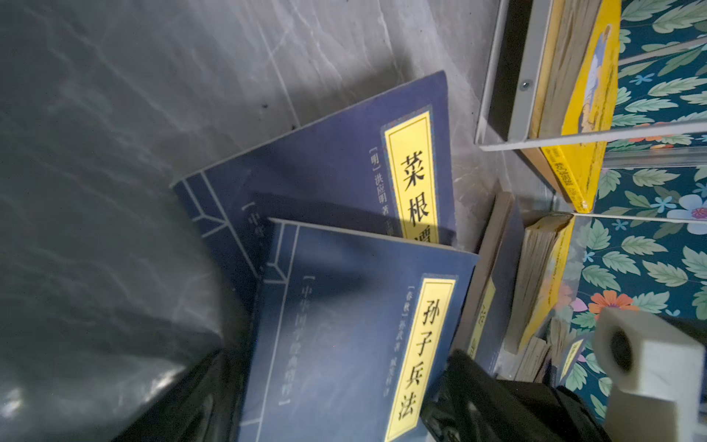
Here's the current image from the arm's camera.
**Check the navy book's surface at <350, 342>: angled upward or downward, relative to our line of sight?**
down

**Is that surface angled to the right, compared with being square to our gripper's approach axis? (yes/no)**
yes

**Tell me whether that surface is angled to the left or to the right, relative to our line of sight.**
right

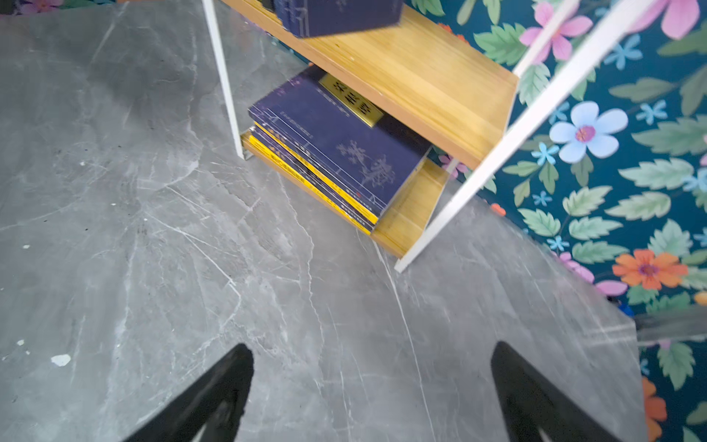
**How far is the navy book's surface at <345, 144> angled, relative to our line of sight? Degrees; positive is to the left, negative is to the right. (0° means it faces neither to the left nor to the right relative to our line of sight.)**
-11

